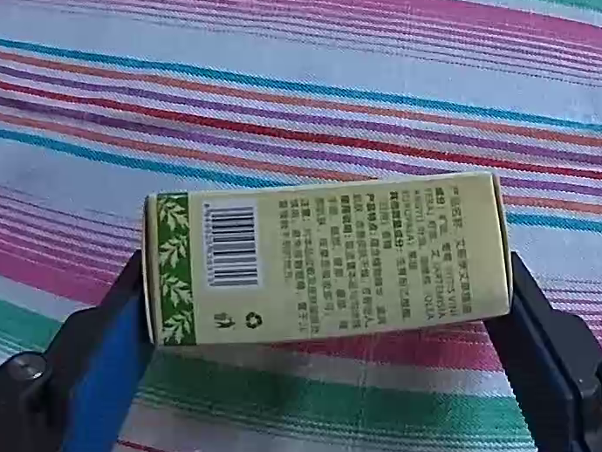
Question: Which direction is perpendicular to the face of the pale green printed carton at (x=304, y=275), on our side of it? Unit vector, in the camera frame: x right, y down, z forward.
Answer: [-0.03, -0.14, -0.99]

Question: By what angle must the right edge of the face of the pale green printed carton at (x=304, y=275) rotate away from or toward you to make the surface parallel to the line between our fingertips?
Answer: 0 degrees

